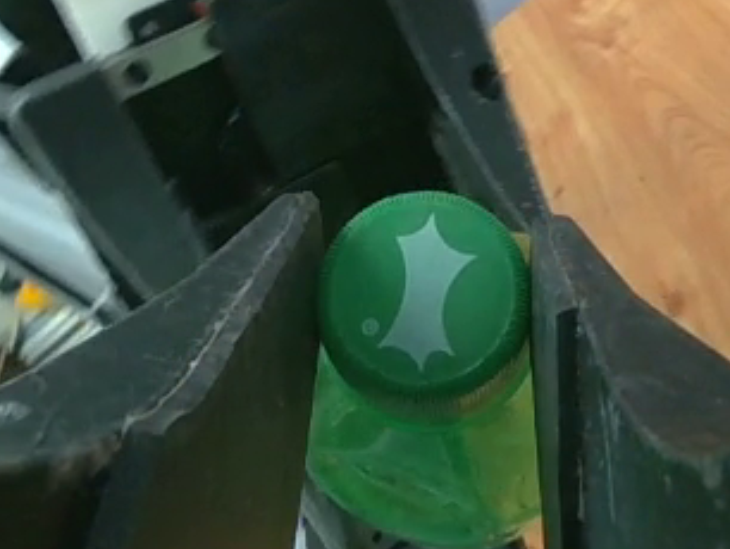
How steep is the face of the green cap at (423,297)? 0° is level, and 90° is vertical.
43°.
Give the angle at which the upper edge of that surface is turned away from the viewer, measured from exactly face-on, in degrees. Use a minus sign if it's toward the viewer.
10
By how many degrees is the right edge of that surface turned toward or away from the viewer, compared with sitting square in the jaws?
5° toward.
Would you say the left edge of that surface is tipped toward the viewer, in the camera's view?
No.
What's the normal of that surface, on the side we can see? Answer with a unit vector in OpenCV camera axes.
x=-0.19, y=-0.19, z=-0.96
